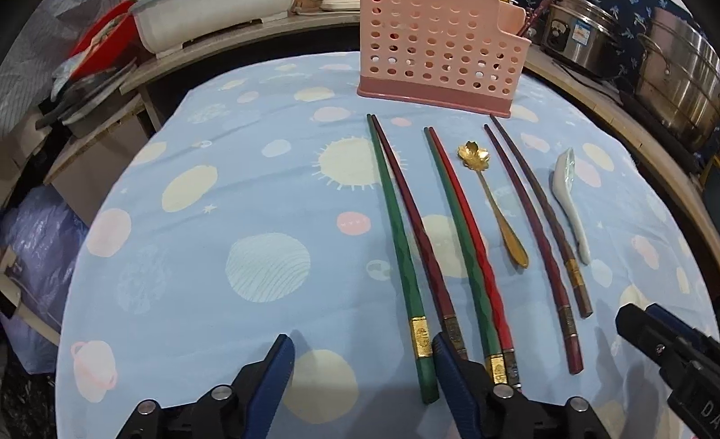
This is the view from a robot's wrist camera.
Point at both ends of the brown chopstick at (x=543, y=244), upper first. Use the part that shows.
(x=485, y=124) and (x=576, y=373)

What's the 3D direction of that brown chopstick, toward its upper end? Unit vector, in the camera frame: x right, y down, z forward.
(0.06, -0.73, 0.68)

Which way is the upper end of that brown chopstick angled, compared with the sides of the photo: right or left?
left

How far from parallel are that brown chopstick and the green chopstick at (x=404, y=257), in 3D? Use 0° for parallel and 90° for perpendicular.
8°

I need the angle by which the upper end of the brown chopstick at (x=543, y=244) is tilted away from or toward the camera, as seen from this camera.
40° away from the camera

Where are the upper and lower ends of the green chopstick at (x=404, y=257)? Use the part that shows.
(x=368, y=114) and (x=431, y=403)

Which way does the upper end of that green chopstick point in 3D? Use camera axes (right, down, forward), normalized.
(-0.09, -0.73, 0.67)

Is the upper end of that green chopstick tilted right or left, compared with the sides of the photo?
left

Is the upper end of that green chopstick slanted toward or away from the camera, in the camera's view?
away from the camera

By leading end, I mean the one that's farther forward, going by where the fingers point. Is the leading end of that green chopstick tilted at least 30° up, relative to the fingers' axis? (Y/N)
Y

